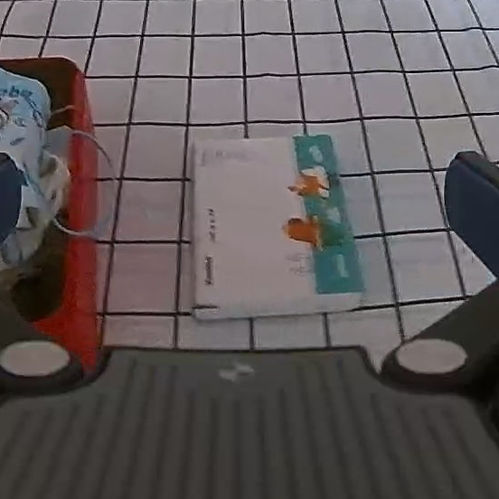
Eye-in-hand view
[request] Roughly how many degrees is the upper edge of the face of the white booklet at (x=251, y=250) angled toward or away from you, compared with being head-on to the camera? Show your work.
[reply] Normal (right, down, forward): x=0.00, y=-0.57, z=-0.82
Result: 35 degrees away
